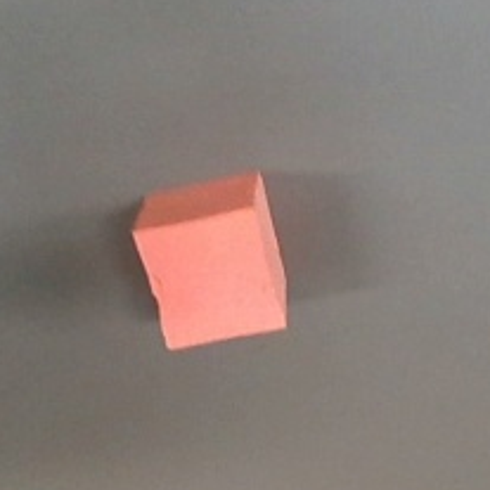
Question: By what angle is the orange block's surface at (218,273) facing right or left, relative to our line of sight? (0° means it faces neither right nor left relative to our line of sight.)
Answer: 5 degrees left

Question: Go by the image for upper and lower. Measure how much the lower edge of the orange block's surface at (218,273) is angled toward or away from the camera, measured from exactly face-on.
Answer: 24 degrees away

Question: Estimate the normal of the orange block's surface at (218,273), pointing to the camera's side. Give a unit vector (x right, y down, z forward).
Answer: [-0.05, 0.37, -0.93]

